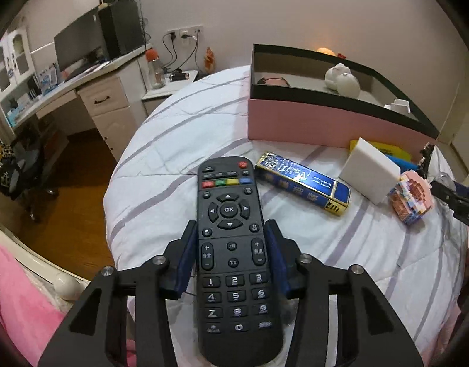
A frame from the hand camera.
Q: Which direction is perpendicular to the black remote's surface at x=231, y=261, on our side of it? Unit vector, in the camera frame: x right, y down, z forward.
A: x=-0.04, y=-0.60, z=-0.80
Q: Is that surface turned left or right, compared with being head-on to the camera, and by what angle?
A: 3 degrees left
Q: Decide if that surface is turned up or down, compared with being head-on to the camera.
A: up
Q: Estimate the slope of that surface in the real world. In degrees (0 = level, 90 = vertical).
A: 1 degree
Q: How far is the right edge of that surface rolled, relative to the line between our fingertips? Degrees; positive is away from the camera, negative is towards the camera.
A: -4
